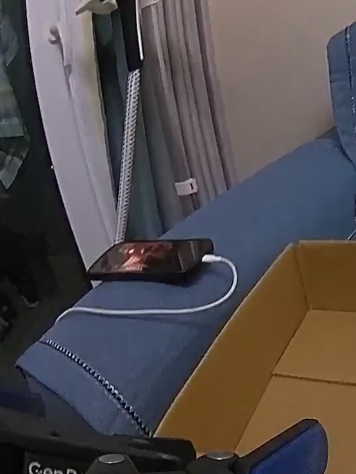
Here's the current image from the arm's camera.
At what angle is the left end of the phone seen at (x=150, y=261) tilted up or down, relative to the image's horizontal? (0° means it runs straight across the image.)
down by 4°
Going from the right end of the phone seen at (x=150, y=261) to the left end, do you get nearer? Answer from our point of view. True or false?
false
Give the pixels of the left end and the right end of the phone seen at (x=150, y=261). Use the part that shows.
(x=87, y=266) and (x=213, y=257)
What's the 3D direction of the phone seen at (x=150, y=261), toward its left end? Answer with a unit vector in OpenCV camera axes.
(-0.88, 0.05, 0.48)
